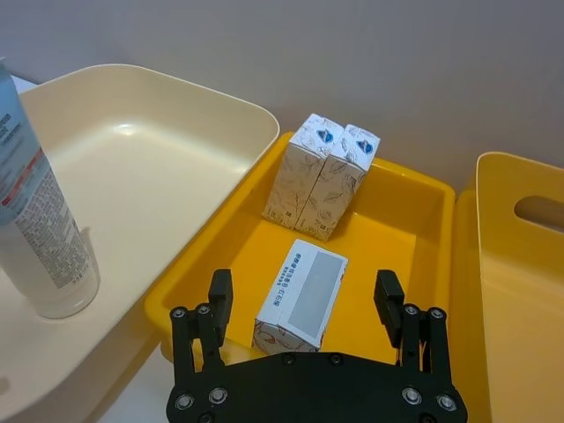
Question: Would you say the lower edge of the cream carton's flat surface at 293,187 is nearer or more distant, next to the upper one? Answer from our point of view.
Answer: More distant

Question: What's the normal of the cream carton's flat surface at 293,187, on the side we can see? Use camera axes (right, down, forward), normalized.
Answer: (-0.36, 0.62, -0.70)

